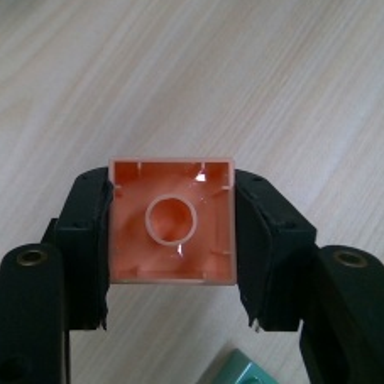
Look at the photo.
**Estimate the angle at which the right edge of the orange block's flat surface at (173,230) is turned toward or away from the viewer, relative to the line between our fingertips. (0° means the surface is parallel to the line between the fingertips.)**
toward the viewer by 1 deg

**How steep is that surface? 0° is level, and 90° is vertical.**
1 deg

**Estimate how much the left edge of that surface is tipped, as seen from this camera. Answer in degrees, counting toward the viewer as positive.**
5

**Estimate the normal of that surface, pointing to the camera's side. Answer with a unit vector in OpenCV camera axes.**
[0.13, -0.20, -0.97]

